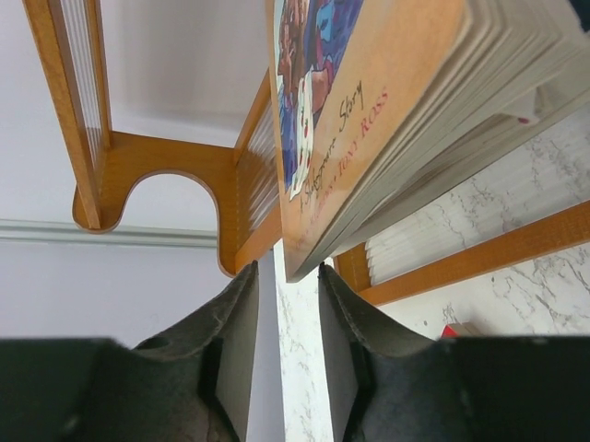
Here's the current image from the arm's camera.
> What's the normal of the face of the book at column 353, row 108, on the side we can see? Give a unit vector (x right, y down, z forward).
[-0.96, -0.01, -0.28]
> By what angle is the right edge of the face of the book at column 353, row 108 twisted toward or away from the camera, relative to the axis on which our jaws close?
toward the camera by 74 deg
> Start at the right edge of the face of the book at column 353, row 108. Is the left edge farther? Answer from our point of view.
yes
